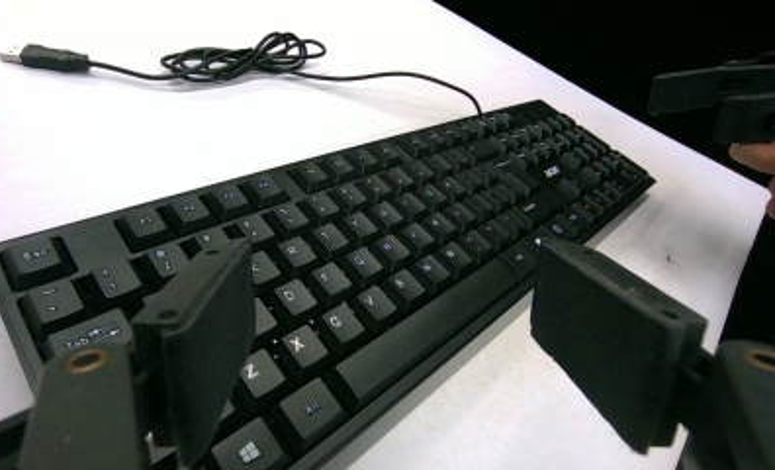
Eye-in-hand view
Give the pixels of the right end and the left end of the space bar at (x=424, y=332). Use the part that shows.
(x=509, y=266) and (x=337, y=397)
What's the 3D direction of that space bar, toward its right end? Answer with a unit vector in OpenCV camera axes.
(0.67, -0.33, 0.66)
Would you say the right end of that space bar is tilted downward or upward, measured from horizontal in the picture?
up
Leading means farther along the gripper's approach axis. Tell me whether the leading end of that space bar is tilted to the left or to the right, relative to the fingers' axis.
right
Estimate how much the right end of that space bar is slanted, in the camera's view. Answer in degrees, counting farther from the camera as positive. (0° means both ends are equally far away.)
42
